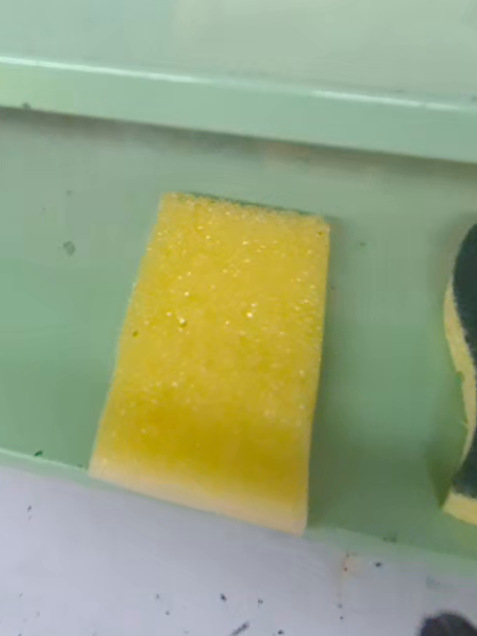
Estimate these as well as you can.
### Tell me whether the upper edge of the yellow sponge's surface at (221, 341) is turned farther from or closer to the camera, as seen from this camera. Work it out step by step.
Normal (right, down, forward): [0.09, -0.59, -0.80]
Result: farther

